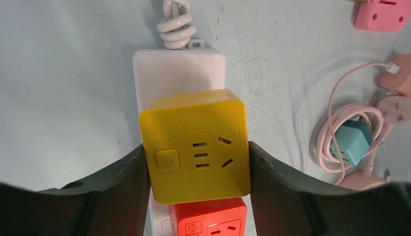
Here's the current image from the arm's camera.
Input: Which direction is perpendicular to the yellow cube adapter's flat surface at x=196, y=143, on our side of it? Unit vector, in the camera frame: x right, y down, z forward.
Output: (0.03, 0.22, -0.98)
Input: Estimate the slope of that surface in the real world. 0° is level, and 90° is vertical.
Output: 16°.
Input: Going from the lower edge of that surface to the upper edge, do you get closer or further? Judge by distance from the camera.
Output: Closer.
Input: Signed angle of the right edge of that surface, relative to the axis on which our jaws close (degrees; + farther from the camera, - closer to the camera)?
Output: 1
